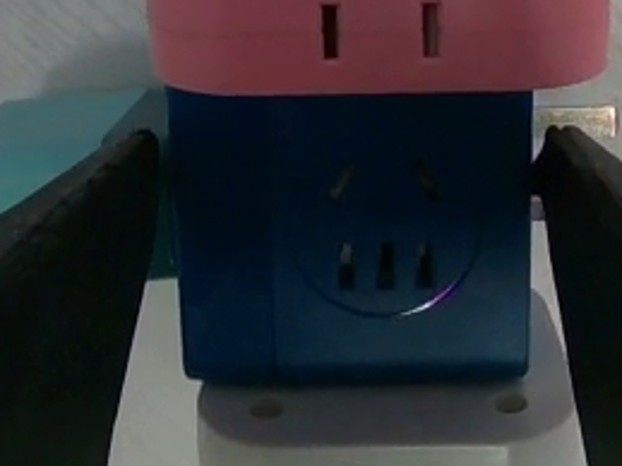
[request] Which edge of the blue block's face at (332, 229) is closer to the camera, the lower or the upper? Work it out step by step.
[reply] Normal (right, down, forward): [-0.07, 0.38, -0.92]
Result: upper
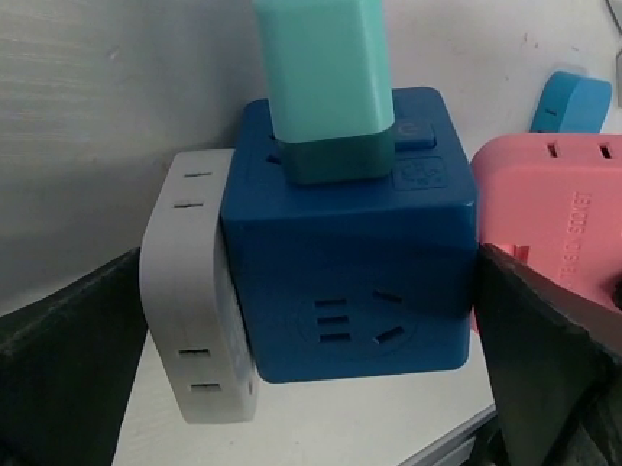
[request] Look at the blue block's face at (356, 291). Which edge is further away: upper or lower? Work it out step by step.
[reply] Normal (right, down, forward): [0.00, 0.62, -0.78]
Result: lower
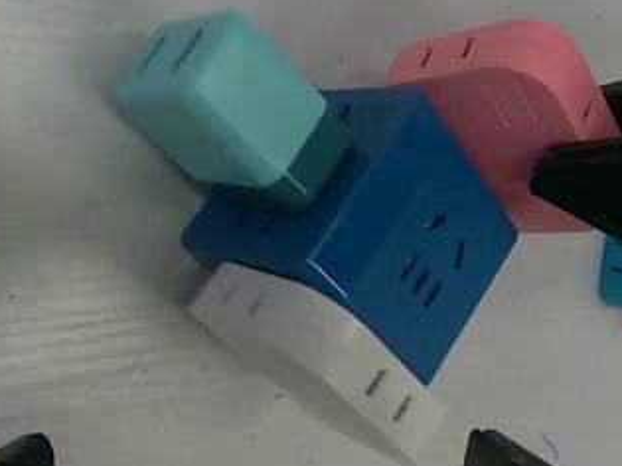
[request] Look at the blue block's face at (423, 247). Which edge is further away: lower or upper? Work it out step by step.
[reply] Normal (right, down, forward): [0.65, 0.10, -0.76]
Result: lower
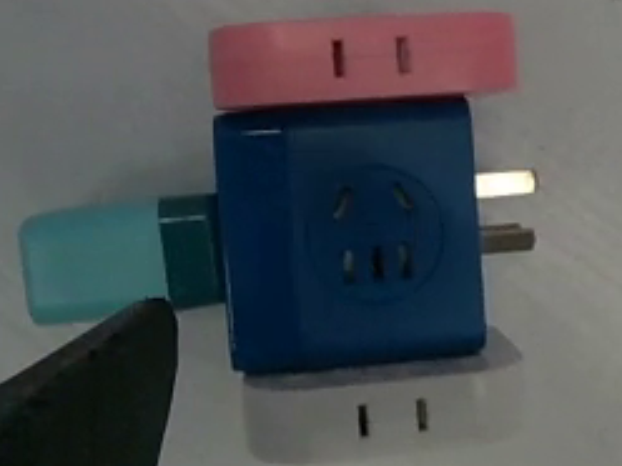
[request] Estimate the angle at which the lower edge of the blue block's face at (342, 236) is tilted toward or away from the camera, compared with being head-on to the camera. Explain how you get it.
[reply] Normal (right, down, forward): [0.03, 0.05, -1.00]
Result: 3 degrees away
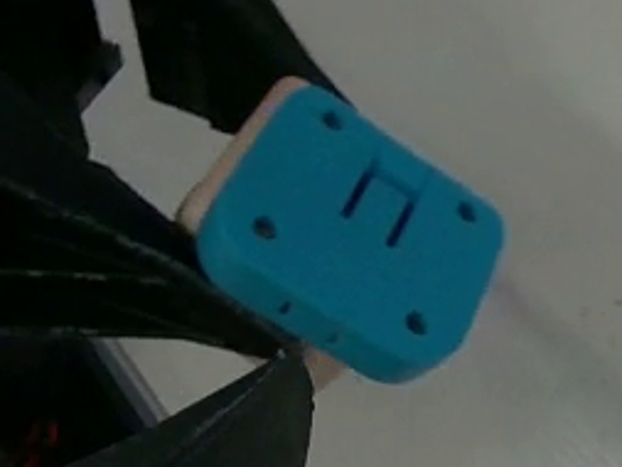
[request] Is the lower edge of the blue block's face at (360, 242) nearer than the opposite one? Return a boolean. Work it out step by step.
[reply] Normal (right, down, forward): [0.35, -0.43, -0.83]
Result: true
